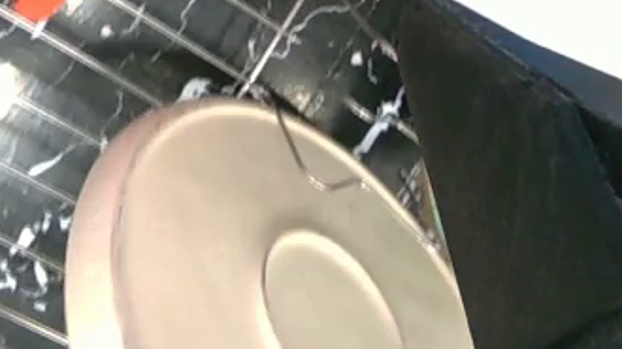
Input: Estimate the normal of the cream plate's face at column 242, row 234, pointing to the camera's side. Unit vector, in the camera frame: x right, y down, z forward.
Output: x=0.65, y=-0.53, z=-0.54
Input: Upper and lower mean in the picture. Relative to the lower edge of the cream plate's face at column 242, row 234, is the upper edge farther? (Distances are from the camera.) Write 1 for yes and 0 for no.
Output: 1
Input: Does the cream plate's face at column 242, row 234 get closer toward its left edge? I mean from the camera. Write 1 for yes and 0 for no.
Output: 1
